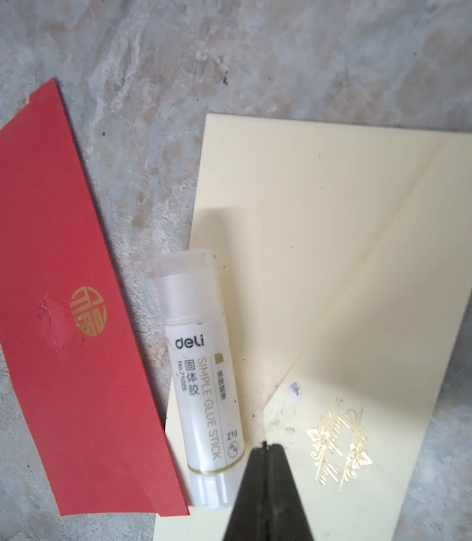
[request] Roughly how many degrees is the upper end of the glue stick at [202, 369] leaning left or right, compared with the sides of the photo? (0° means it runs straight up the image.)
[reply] left by 9°
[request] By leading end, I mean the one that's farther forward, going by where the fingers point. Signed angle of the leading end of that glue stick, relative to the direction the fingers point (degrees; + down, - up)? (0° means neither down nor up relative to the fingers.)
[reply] -70
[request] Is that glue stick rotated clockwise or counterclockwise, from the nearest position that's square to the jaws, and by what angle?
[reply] counterclockwise by 9°
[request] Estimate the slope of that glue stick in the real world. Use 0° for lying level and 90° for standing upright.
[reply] 1°
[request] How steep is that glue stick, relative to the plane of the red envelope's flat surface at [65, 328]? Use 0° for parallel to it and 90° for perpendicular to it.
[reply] 2°
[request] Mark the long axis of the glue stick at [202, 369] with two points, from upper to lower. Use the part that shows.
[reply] [183, 251] and [224, 507]
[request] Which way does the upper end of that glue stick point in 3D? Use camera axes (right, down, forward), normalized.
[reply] [-0.15, -0.99, -0.05]
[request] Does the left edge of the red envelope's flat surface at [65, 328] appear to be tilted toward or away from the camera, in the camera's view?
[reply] away from the camera
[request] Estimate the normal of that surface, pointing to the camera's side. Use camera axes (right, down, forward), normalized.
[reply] [-0.43, 0.08, -0.90]
